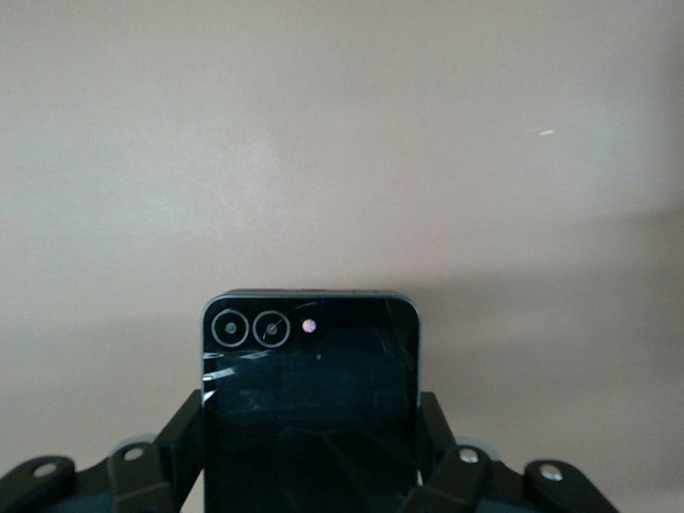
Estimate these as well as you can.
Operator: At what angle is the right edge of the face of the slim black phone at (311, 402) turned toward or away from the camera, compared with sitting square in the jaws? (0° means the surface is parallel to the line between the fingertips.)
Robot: 2° toward
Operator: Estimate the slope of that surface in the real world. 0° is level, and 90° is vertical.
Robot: 4°
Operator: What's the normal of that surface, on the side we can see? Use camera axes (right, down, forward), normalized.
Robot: (-0.03, 0.03, -1.00)
